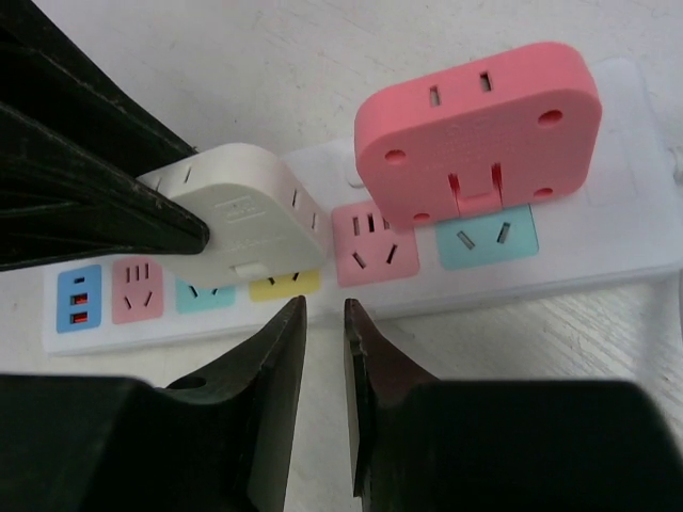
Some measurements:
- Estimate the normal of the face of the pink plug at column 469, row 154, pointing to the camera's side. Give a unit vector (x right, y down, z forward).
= x=0.01, y=0.90, z=-0.44
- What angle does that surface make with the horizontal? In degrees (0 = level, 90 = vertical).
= 76°.
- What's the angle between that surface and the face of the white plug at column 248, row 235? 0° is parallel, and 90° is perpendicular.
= 5°.
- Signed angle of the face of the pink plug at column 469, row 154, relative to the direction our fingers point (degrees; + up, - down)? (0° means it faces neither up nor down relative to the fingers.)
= -14
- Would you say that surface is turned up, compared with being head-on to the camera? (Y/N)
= N
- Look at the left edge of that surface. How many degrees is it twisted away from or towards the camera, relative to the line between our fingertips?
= Towards by 1°.
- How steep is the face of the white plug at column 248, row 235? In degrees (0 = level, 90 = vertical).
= 72°.
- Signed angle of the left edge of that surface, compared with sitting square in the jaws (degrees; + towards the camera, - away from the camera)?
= 1
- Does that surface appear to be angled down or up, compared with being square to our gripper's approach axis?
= Down.
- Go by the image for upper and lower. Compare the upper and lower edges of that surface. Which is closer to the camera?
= Upper.
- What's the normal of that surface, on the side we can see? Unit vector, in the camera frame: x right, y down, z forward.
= x=0.00, y=0.86, z=-0.52
